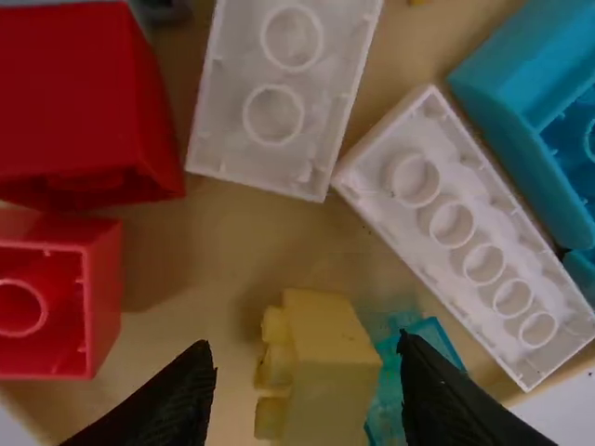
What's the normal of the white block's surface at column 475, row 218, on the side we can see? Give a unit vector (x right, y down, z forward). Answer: (0.04, 0.34, -0.94)
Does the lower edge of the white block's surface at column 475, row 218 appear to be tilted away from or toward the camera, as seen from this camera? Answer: away
